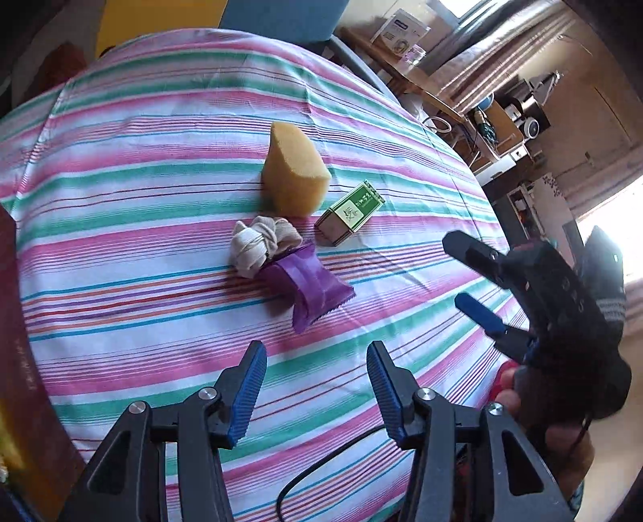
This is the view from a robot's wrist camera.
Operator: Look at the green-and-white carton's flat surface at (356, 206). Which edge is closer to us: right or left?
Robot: left
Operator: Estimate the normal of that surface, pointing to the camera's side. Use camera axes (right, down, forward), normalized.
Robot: [0.46, -0.36, -0.81]
